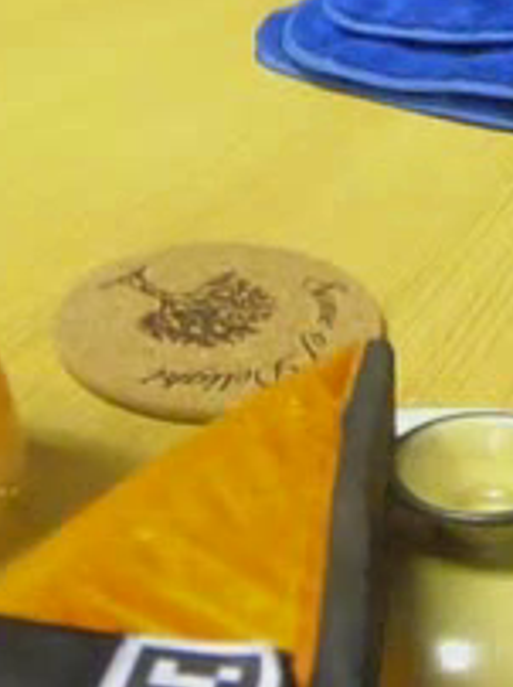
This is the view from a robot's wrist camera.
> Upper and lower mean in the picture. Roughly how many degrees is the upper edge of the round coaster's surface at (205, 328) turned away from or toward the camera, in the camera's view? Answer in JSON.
{"direction": "away", "degrees": 54}
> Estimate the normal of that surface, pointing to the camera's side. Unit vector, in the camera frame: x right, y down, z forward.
(-0.06, -0.79, -0.61)
